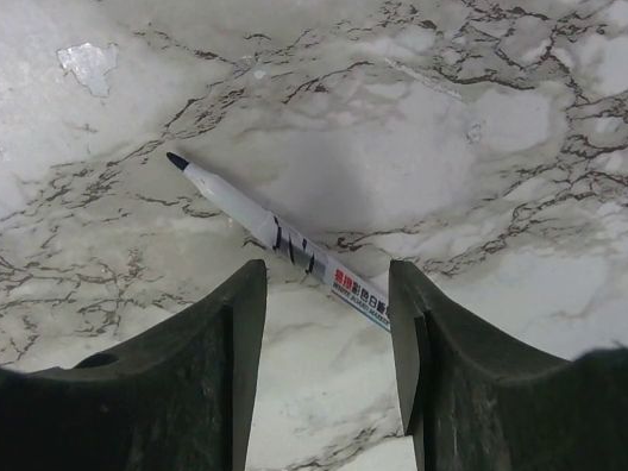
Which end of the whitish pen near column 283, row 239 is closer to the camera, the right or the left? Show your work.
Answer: Ends: right column 395, row 321; left column 168, row 152
Axis, left to right (right, down, forward): [0.75, 0.58, 0.31]
Result: The left end.
